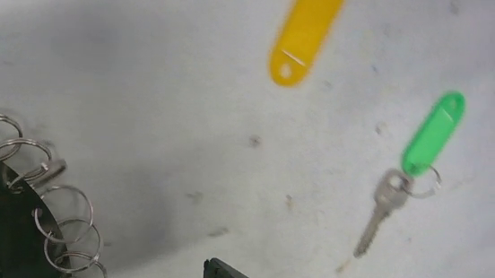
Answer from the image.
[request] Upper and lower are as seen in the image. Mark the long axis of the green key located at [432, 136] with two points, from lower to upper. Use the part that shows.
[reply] [407, 175] and [460, 93]
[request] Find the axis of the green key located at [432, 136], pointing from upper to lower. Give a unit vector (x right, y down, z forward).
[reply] x=-0.46, y=0.87, z=-0.19
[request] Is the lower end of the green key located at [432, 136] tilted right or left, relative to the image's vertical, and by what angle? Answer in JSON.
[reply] {"direction": "left", "degrees": 33}
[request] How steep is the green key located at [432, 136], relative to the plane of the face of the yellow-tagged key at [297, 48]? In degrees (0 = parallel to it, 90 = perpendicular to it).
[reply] 4 degrees
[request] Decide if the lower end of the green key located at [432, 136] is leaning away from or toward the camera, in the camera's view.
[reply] toward
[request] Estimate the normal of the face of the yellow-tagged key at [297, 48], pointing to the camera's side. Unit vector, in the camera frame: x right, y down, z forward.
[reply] x=0.59, y=0.22, z=-0.78
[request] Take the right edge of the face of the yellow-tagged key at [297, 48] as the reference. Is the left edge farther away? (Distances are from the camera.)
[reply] no
